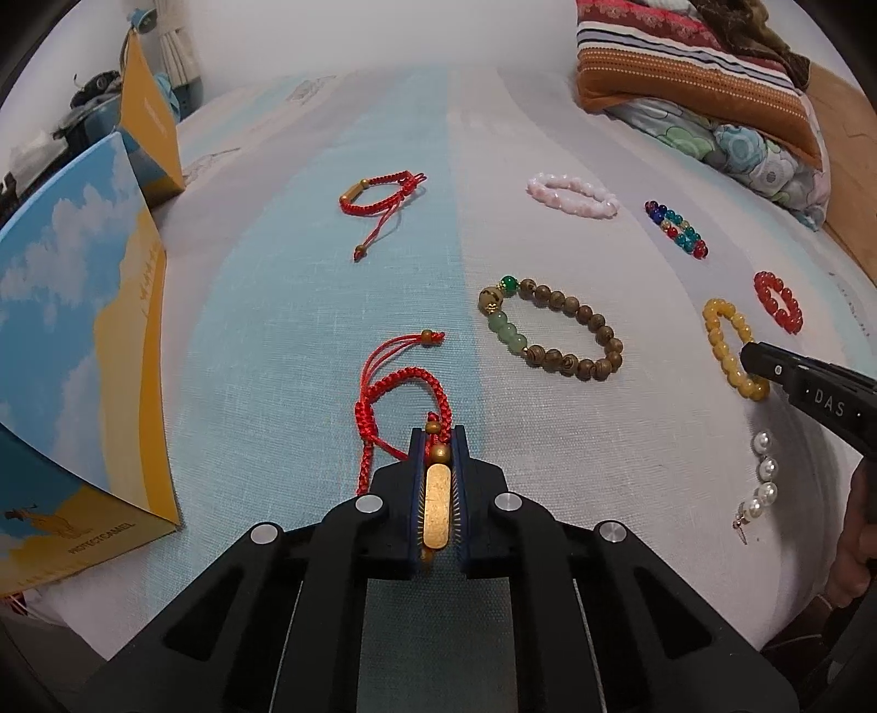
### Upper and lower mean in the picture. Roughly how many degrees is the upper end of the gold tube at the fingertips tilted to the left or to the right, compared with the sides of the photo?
2 degrees right

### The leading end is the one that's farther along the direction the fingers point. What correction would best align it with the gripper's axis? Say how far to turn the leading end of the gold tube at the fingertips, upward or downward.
turn it 30 degrees down

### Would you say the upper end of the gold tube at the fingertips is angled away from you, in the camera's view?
yes

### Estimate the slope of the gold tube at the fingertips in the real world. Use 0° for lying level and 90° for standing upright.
10 degrees

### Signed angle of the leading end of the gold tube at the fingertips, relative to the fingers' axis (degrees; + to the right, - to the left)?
3

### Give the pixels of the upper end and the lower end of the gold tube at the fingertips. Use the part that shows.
(439, 464) and (436, 550)

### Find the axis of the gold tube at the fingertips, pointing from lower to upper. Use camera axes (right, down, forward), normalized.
x=0.03, y=-0.70, z=0.71

